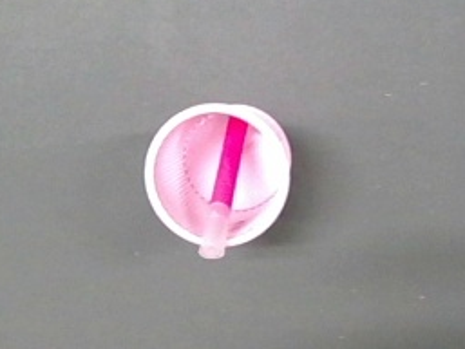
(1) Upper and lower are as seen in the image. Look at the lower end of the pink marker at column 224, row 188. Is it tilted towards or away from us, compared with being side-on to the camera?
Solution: Towards us.
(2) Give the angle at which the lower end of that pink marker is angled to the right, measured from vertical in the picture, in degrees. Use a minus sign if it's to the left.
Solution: -12
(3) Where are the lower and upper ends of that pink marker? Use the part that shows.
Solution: column 209, row 258 and column 239, row 117
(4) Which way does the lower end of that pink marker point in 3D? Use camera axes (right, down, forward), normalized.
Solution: x=-0.16, y=0.77, z=-0.62
